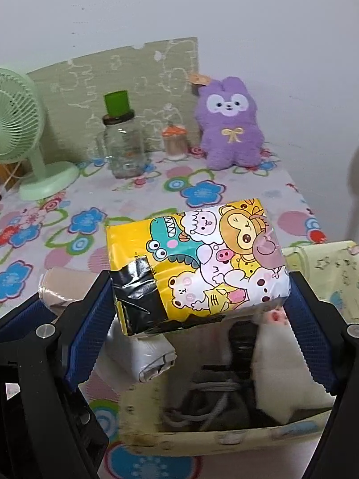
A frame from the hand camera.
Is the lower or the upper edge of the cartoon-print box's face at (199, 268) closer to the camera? Lower
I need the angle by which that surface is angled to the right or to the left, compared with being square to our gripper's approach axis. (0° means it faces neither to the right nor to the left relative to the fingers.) 0°
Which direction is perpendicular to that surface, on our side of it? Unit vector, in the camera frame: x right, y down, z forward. [-0.07, -0.37, -0.93]
